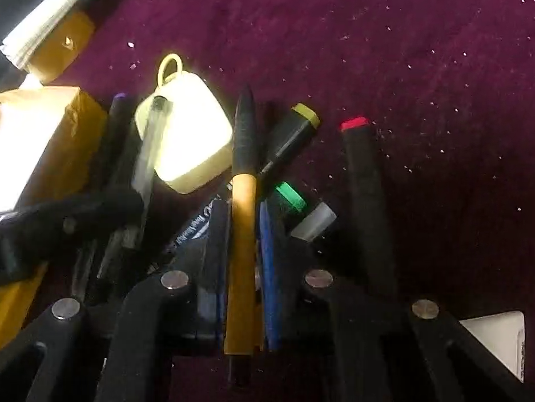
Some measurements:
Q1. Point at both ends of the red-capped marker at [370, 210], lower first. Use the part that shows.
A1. [384, 302] and [350, 119]

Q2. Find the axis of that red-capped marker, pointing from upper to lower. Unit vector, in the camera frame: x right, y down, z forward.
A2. [0.02, 0.88, -0.48]

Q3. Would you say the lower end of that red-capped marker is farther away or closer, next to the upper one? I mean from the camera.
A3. closer

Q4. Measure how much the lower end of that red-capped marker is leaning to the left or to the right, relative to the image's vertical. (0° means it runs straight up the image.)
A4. 10 degrees to the right

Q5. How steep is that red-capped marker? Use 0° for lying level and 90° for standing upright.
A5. 4 degrees

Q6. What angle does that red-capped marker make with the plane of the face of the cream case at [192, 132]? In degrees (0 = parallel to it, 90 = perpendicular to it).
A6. 8 degrees

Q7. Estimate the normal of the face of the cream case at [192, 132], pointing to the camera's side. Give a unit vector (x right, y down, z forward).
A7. [-0.32, -0.32, -0.90]

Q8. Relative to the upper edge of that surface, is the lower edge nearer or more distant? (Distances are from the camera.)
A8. nearer

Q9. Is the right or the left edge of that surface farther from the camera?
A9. the left edge

